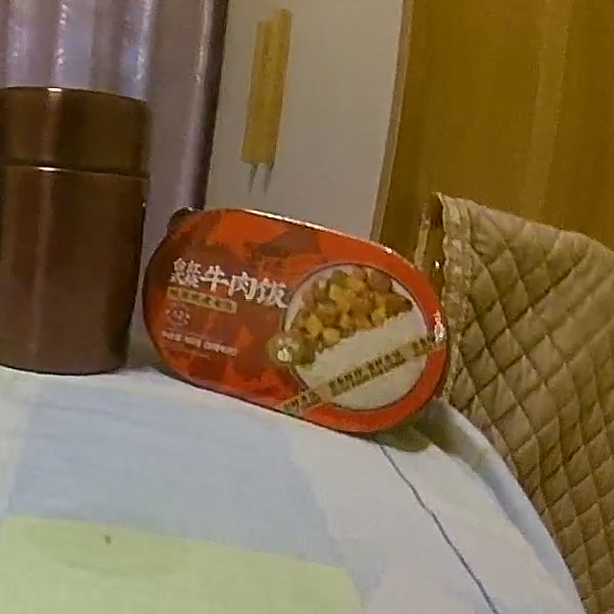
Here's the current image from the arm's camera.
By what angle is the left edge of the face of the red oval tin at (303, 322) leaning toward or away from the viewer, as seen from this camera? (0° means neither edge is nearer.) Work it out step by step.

Normal (right, down, forward): x=-0.10, y=-0.17, z=-0.98
Result: 6 degrees away from the viewer.

